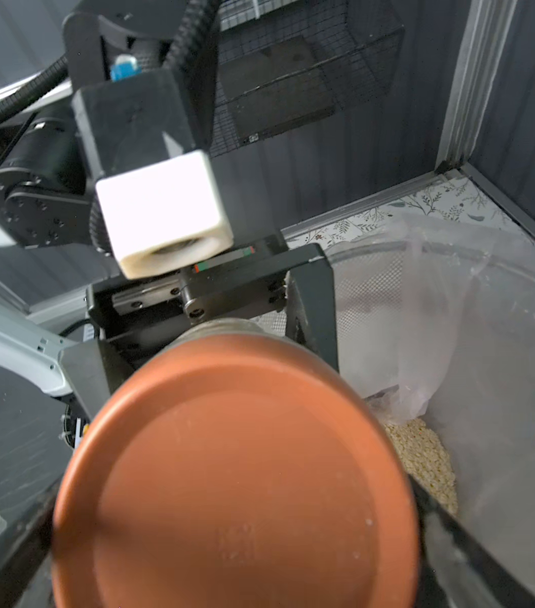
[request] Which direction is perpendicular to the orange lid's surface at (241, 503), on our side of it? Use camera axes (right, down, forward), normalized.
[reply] x=0.05, y=0.05, z=-1.00
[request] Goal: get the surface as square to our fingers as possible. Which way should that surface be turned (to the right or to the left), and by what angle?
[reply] Turn it right by 1°
